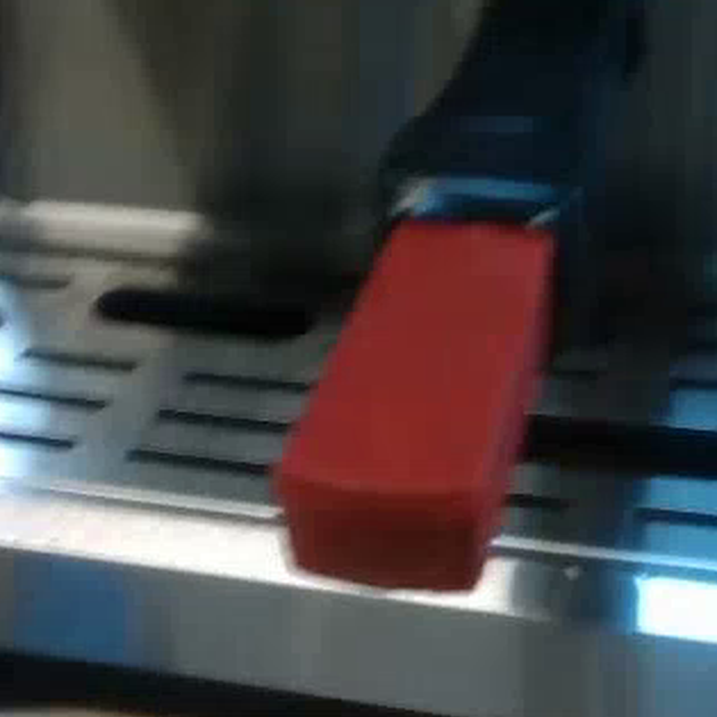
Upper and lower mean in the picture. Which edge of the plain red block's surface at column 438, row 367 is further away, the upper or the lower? The upper edge
